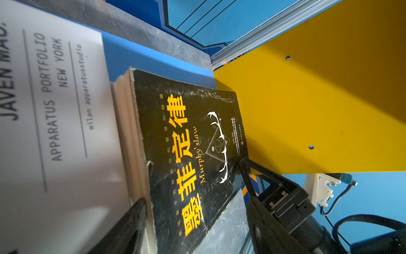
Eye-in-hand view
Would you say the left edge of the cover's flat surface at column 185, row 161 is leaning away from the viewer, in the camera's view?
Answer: no
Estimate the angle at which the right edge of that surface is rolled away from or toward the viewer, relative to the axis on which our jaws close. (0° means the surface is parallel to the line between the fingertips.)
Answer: away from the viewer by 54°
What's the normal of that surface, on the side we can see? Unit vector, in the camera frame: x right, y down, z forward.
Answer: (0.84, -0.12, -0.54)
